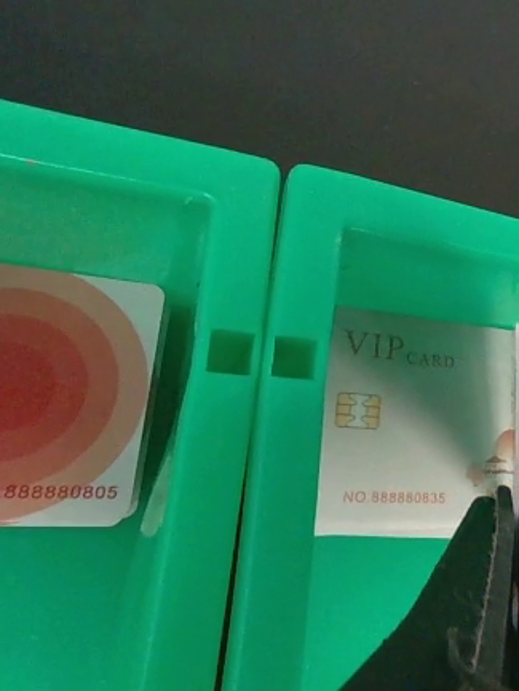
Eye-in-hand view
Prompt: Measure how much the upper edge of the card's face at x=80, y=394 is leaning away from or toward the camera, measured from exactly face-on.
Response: 5 degrees away from the camera

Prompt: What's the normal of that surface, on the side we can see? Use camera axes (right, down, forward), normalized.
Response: x=0.15, y=-0.15, z=-0.98

